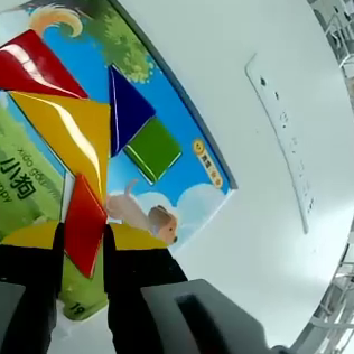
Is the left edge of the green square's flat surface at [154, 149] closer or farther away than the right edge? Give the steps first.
Normal (right, down, forward): (0.57, 0.03, -0.82)
Result: Closer
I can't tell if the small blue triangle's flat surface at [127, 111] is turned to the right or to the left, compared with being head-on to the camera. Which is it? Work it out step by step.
Normal (right, down, forward): (0.56, 0.01, -0.83)
Result: Right
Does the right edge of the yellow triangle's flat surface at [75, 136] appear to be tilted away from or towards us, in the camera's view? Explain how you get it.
Normal (right, down, forward): (0.57, 0.02, -0.82)
Result: Away
